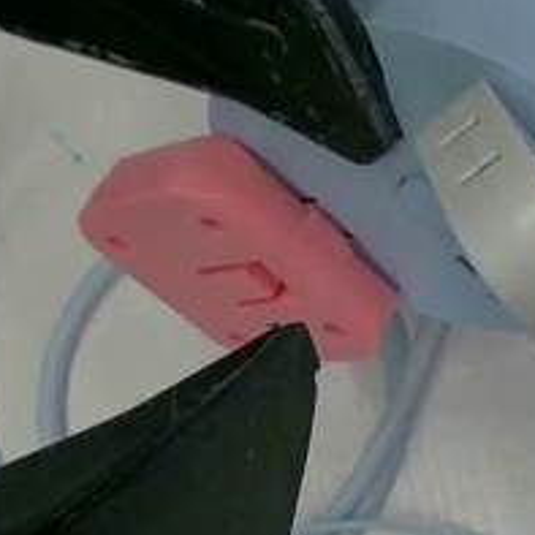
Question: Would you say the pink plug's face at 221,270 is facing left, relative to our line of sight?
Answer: yes

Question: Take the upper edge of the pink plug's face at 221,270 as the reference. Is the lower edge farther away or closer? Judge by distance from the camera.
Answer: farther away

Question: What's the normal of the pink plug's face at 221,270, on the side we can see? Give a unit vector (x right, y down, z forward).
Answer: (-0.34, 0.78, -0.52)

